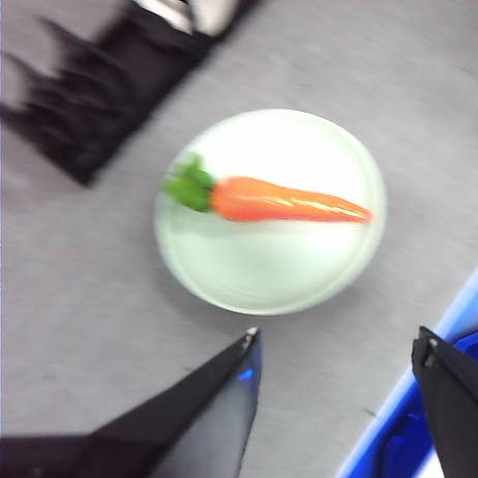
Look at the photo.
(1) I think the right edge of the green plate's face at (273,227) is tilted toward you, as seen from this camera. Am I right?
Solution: yes
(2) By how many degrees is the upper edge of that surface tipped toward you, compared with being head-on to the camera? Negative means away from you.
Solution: -22
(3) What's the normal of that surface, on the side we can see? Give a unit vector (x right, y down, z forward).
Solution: [-0.27, -0.34, -0.90]
